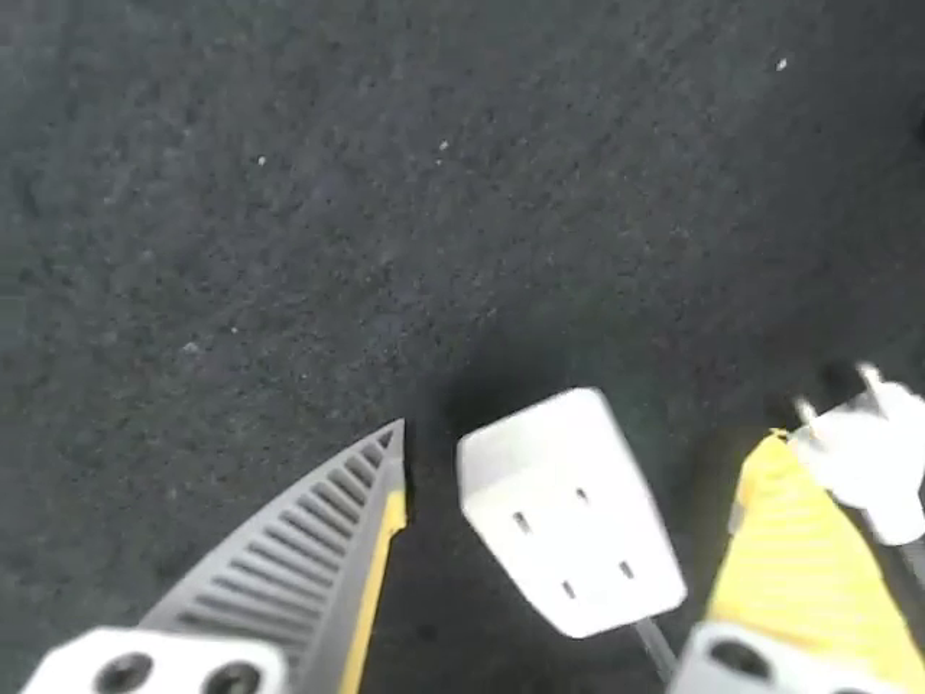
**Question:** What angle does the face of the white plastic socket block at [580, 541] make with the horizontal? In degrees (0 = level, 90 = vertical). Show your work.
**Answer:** Normal (right, down, forward): x=0.05, y=0.55, z=-0.84
Up: x=0.07, y=0.42, z=-0.90
Result: 8 degrees.

